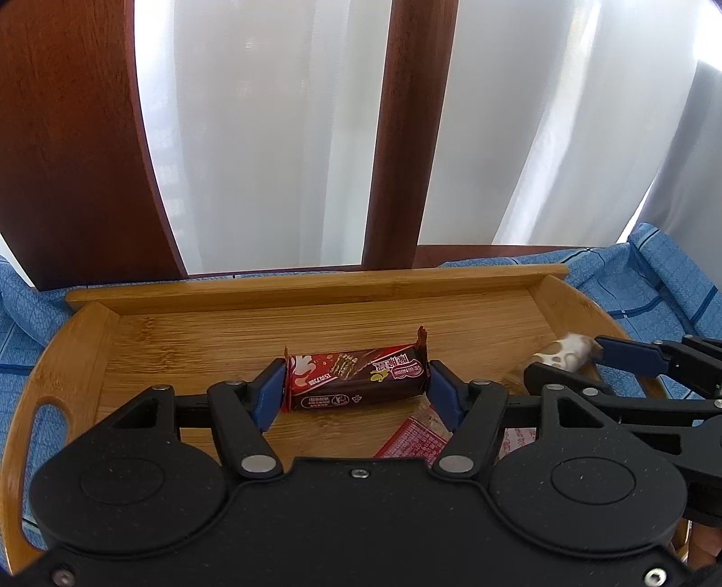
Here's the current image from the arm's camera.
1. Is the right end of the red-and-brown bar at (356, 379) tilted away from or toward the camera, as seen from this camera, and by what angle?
9 deg away from the camera
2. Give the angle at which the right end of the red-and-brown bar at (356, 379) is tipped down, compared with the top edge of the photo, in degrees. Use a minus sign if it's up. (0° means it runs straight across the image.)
-7
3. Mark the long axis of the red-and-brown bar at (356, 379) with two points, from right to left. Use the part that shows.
(433, 368) and (279, 387)
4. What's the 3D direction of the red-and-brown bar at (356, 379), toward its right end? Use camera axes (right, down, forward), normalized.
(0.98, -0.08, 0.18)
